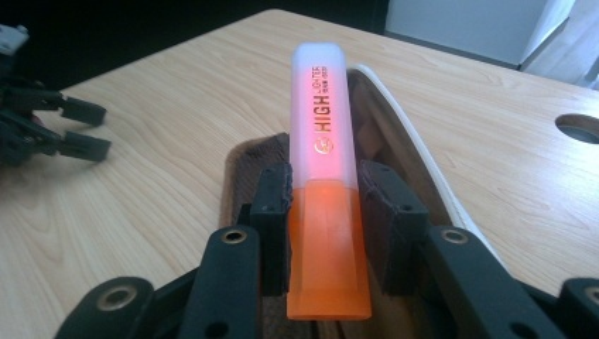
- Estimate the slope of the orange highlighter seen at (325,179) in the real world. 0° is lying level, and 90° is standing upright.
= 22 degrees
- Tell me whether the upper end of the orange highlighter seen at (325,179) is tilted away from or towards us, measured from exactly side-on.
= away
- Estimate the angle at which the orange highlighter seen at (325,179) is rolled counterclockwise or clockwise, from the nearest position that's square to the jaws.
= 0 degrees
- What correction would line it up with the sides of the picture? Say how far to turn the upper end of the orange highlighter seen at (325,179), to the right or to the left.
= turn it 2 degrees right
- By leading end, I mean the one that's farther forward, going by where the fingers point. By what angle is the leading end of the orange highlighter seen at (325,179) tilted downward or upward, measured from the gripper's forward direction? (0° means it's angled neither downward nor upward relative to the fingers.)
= 48 degrees up
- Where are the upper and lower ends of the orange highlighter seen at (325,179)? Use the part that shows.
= (321,42) and (329,320)
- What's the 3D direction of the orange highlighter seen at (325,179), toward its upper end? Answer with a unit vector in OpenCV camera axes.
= [0.01, -0.91, 0.40]
